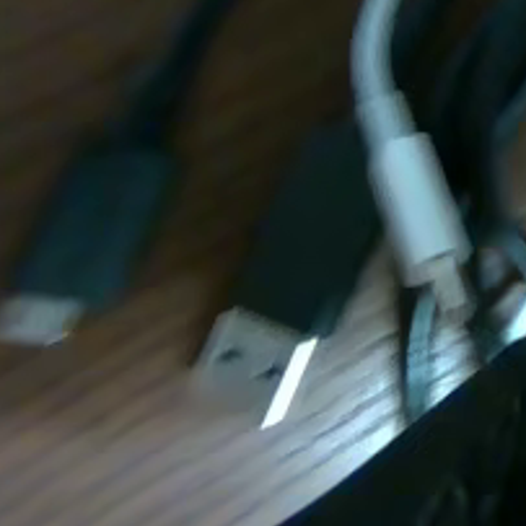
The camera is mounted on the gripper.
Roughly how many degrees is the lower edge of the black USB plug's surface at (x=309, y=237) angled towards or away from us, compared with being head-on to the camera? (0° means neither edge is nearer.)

away from us by 6°

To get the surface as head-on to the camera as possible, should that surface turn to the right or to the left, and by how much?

turn it to the right by 6°

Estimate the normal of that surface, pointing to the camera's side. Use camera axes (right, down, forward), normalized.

(-0.15, 0.14, -0.98)

